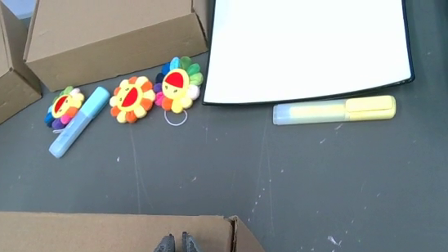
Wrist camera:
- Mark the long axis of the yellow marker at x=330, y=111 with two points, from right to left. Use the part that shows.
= x=396, y=107 and x=273, y=115
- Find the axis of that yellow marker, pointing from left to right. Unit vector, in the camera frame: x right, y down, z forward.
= (0.95, -0.05, -0.31)
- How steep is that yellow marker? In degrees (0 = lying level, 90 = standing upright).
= 3°
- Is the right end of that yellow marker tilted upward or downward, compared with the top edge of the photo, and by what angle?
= up by 4°
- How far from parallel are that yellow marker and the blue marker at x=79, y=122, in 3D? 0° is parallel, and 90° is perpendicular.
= 56°
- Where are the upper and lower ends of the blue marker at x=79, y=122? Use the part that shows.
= x=106, y=89 and x=53, y=155
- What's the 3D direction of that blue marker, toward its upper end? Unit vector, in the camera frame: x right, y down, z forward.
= (0.62, -0.75, 0.23)
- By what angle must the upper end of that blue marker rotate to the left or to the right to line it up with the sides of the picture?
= turn it left by 39°
